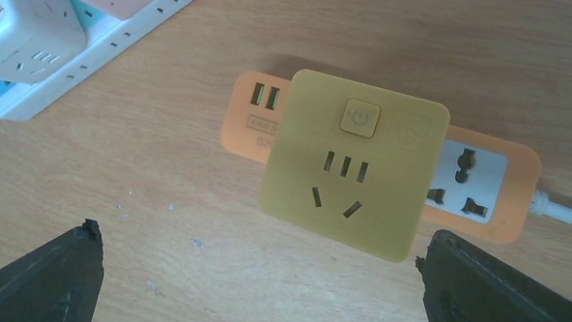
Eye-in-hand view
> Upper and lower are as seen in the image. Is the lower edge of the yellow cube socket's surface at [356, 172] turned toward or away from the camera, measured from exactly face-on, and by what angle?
Away by 4 degrees.
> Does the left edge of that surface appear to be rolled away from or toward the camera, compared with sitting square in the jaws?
Away.
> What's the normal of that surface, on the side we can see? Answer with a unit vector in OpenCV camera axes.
(-0.23, 0.05, -0.97)
